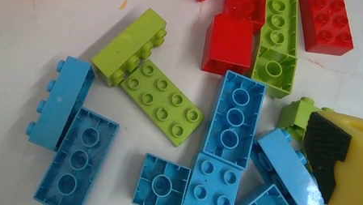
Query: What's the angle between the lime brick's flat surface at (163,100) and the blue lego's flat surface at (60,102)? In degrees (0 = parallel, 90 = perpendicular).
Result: 1 deg
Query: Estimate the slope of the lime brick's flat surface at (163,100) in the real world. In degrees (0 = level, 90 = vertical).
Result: 1 deg
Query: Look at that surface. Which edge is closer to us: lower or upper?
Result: lower
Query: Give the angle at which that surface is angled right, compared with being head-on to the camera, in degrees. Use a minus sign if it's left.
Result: 5
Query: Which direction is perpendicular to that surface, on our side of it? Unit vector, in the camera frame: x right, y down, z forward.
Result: [0.14, -0.20, -0.97]
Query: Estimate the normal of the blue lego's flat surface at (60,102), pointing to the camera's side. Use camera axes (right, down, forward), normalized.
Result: [0.13, -0.21, -0.97]
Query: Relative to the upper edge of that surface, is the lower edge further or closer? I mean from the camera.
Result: closer
